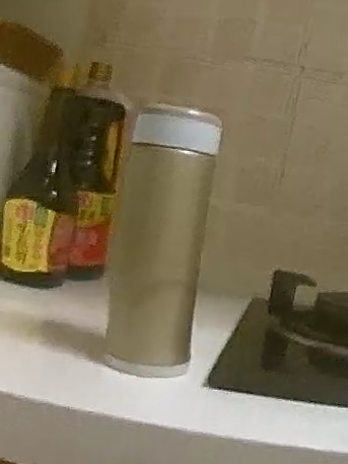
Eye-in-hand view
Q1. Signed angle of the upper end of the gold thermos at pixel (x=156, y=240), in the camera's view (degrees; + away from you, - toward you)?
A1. -4

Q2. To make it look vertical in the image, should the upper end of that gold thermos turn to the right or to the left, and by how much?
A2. Turn it 7 deg to the left.

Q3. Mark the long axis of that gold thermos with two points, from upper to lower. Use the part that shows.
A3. (x=178, y=106) and (x=144, y=376)

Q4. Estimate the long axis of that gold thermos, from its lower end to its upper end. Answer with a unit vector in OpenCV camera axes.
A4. (0.13, -0.99, -0.04)

